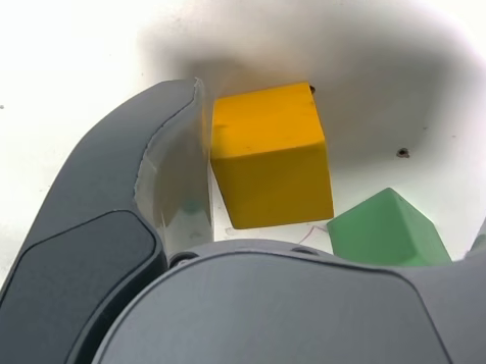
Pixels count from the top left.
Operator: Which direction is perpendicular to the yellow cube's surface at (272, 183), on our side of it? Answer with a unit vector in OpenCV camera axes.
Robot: (0.02, 0.65, -0.76)
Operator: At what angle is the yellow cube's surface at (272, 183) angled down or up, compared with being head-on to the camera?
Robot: Down by 41°.
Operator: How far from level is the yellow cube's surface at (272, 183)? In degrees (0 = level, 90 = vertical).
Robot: 4°.
